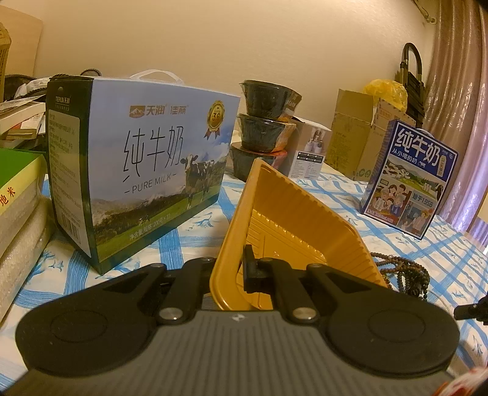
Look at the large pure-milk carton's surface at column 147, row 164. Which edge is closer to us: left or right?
Left
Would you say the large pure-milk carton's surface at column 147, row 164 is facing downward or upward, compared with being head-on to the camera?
Down
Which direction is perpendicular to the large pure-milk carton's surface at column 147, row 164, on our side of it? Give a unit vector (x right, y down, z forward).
x=0.89, y=0.36, z=-0.28
